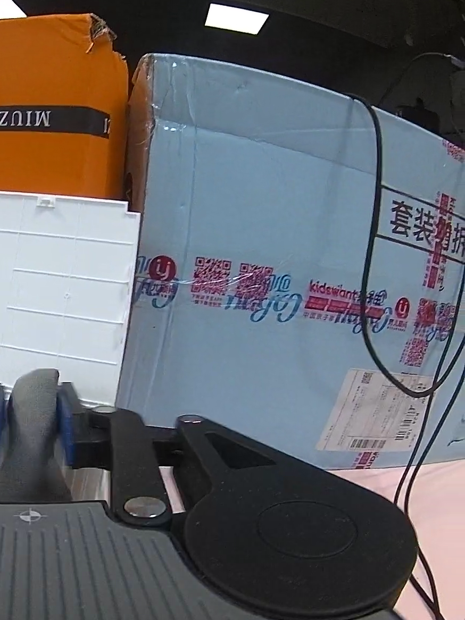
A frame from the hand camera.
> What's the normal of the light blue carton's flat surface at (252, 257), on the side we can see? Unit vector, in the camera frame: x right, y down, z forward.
(0.27, 0.30, -0.91)
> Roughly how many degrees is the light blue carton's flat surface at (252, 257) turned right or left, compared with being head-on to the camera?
20° right
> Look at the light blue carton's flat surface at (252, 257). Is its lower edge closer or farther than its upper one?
farther
